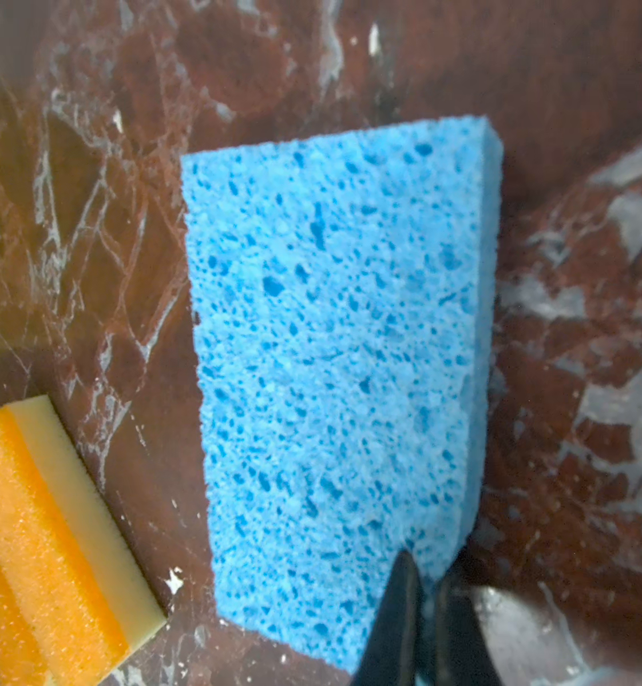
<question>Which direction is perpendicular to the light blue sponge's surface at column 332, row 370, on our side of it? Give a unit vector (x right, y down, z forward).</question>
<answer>(-0.59, 0.15, -0.79)</answer>
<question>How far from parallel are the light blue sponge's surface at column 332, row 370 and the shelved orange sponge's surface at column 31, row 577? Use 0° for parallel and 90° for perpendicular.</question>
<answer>3 deg</answer>
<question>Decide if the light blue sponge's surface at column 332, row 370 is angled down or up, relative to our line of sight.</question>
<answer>Down</answer>
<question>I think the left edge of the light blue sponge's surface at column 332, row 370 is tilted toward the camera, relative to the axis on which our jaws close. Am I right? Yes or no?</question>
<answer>No</answer>
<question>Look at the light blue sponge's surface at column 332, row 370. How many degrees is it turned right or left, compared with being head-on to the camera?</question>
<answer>Left by 36 deg</answer>
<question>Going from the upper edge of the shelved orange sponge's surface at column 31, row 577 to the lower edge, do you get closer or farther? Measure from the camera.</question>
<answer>Farther</answer>
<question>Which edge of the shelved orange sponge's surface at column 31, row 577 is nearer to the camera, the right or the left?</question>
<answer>Right</answer>
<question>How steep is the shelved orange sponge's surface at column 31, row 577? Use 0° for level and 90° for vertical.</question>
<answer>0 deg</answer>
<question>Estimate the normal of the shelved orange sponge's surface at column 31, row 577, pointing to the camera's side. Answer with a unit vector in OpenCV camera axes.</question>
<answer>(-0.64, 0.16, -0.75)</answer>
